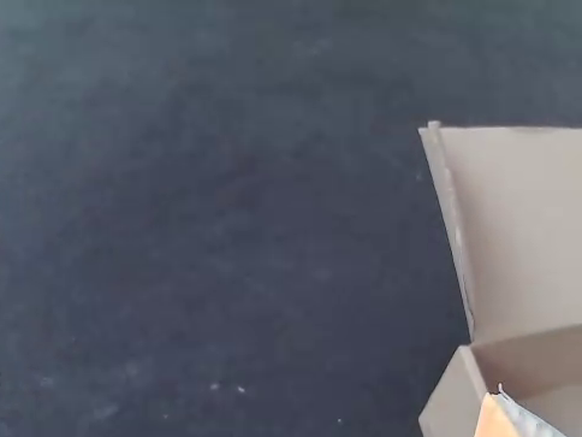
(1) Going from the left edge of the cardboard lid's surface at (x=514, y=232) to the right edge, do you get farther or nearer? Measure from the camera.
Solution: farther
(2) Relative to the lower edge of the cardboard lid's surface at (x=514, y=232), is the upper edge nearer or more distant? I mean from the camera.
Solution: more distant
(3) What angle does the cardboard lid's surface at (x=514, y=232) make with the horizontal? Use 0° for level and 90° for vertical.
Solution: 22°
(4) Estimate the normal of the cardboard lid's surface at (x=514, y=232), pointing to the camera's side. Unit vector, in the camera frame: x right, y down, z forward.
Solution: [0.15, -0.37, -0.92]
